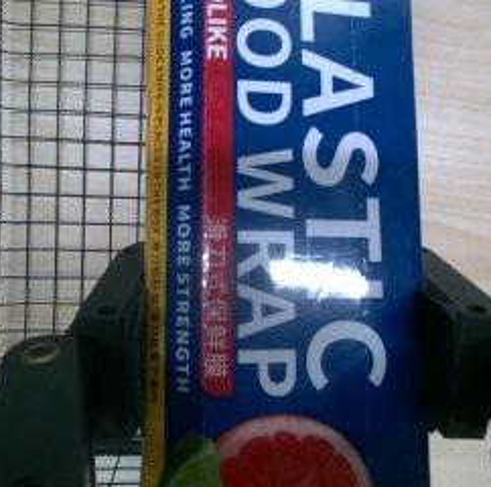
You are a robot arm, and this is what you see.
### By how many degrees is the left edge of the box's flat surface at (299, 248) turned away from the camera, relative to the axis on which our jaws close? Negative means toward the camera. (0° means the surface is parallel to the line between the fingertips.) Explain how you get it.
Normal (right, down, forward): [0.12, -0.12, -0.99]
Line between the fingertips: [1.00, 0.00, 0.04]
Result: -5

